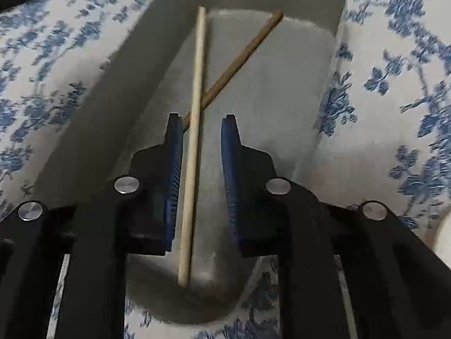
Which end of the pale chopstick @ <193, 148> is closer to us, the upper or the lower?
lower
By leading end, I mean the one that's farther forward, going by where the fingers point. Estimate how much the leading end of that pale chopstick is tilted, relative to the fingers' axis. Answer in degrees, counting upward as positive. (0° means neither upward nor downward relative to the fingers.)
40
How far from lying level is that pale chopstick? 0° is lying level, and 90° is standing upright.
3°
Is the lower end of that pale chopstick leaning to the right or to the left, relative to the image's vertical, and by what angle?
4° left
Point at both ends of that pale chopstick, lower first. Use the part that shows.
<183, 287> and <202, 6>
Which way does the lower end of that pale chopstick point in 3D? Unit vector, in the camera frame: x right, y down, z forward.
[-0.02, 0.97, -0.22]
